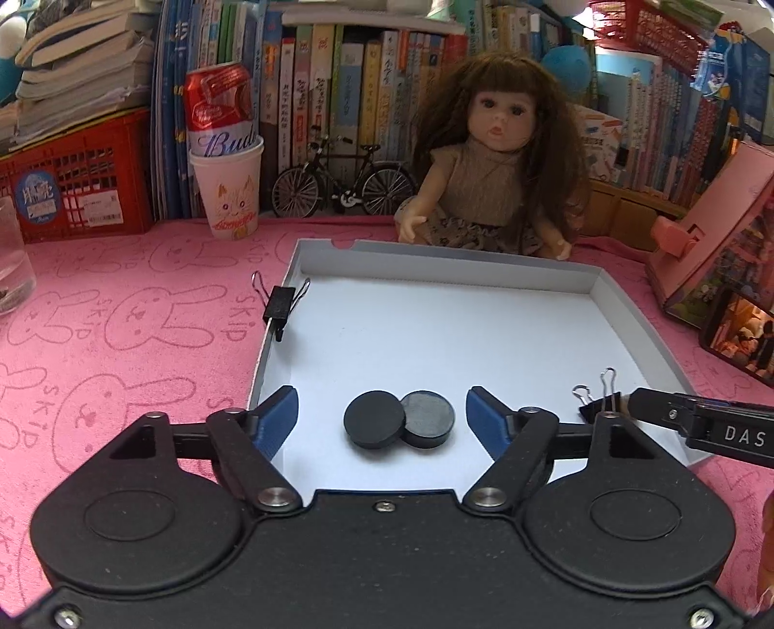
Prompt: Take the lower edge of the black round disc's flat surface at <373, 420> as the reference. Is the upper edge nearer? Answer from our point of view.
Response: No.

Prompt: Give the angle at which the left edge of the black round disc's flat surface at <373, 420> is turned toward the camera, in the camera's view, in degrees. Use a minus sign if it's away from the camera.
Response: -8

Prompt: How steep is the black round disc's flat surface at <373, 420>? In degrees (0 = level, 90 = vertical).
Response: 14 degrees.

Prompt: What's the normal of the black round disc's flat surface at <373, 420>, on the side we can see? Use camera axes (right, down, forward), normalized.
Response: [-0.09, -0.69, -0.72]

